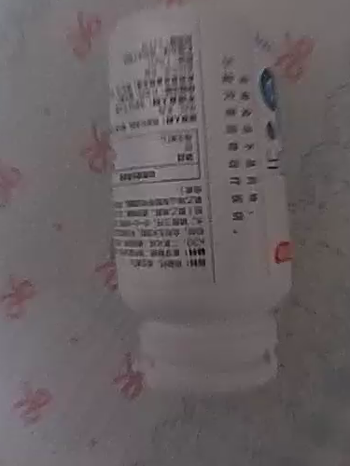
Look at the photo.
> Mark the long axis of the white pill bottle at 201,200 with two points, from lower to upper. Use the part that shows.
222,393 and 180,5
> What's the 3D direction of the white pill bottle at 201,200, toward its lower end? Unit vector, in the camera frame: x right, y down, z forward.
[0.10, 0.99, 0.07]
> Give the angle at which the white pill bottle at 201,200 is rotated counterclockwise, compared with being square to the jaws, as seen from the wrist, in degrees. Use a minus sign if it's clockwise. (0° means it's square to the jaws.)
7
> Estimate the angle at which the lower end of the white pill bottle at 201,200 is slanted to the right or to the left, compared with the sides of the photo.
right by 6 degrees
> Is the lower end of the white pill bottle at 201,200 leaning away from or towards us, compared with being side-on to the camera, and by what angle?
away by 1 degree
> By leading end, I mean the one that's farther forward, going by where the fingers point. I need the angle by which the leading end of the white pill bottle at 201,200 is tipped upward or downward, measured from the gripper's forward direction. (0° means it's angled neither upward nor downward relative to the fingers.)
up by 58 degrees
